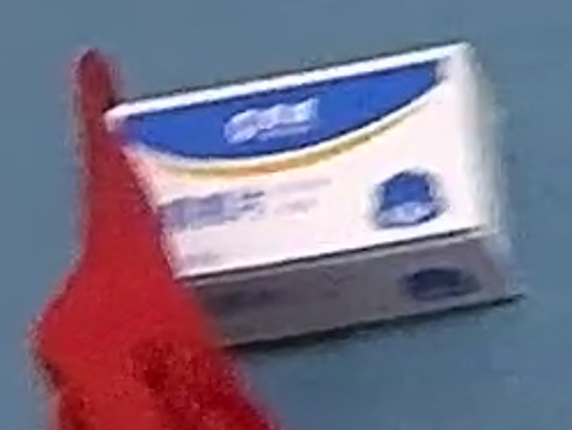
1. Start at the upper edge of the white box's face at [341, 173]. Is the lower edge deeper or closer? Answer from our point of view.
closer
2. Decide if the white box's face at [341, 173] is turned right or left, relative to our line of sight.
left
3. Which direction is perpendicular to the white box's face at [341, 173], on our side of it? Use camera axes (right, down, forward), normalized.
[-0.37, -0.55, -0.75]
